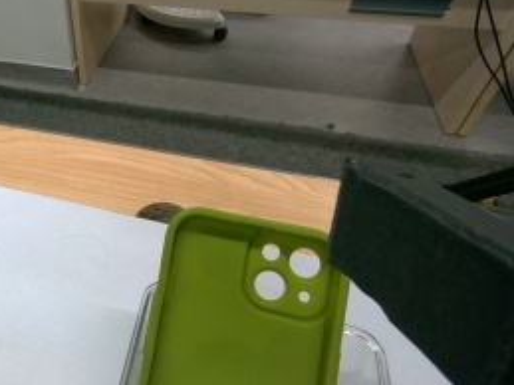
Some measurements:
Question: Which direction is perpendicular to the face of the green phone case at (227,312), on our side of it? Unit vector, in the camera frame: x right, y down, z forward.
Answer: [0.15, -0.08, -0.99]

